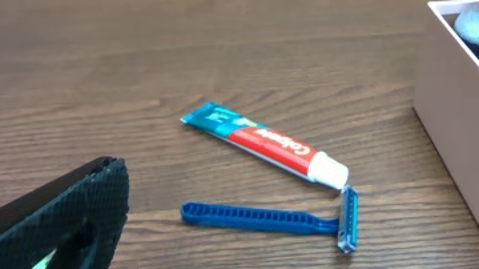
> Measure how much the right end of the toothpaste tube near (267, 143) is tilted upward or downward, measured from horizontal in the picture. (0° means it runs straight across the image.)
25° down.
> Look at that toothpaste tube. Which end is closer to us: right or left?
Right.
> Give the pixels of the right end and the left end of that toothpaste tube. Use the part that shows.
(346, 180) and (187, 106)
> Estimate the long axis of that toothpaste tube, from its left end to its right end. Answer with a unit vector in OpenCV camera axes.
x=0.73, y=0.35, z=-0.58
